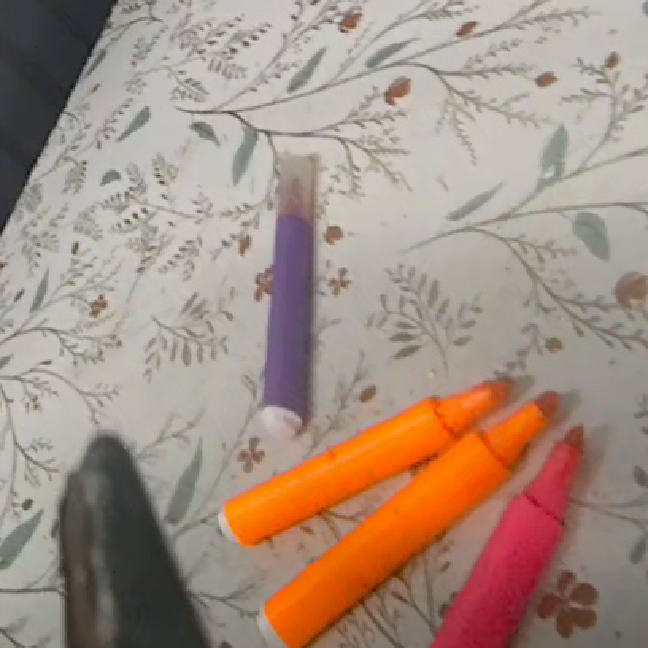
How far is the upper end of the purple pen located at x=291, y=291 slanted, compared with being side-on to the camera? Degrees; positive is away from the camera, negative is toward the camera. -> 42
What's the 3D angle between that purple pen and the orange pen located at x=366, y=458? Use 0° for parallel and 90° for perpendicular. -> 83°
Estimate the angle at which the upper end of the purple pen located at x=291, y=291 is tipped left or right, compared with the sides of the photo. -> right by 3°
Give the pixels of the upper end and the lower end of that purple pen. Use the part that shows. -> x=297, y=153 and x=284, y=438
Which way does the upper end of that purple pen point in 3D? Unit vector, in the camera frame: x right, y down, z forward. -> x=0.05, y=-0.76, z=0.65
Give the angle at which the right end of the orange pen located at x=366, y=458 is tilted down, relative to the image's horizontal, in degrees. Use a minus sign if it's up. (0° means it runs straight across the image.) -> -27
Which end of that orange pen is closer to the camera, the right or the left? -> right
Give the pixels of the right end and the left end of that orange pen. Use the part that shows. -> x=508, y=386 and x=228, y=529
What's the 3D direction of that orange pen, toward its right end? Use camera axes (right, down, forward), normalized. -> x=0.79, y=-0.45, z=-0.41
